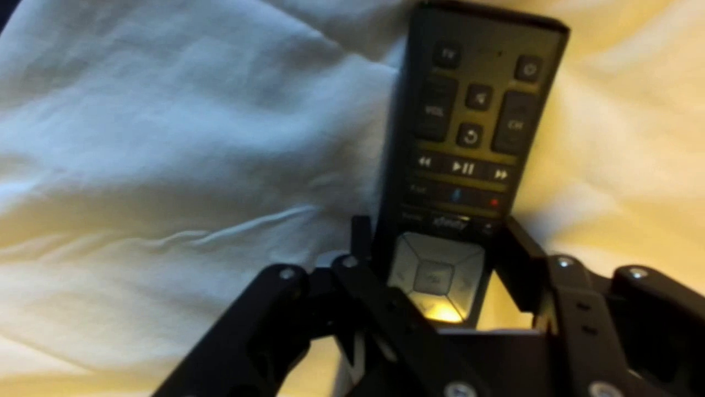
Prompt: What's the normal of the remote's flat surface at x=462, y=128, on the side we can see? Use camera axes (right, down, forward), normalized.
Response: x=-0.04, y=0.30, z=-0.95

